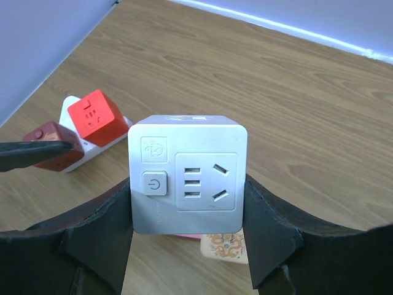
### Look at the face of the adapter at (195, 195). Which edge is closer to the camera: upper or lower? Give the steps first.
Normal (right, down, forward): [0.03, 0.14, -0.99]
Result: Upper

